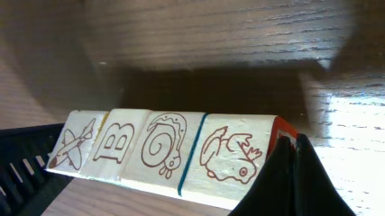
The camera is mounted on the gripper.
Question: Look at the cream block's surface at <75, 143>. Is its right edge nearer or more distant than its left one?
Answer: nearer

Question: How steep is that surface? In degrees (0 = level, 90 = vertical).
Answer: 41 degrees

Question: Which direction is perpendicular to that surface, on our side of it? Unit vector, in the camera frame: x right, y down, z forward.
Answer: [-0.67, -0.27, -0.69]

